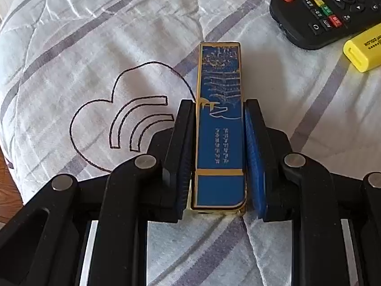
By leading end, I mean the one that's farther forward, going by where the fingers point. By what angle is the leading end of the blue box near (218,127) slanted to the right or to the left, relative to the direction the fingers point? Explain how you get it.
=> Ends: upper (216,42); lower (221,211)
Axis, lower to upper (right, down, forward): [0.03, -0.92, 0.39]
Fingers: [0.07, -0.61, 0.79]
Result: 1° to the left
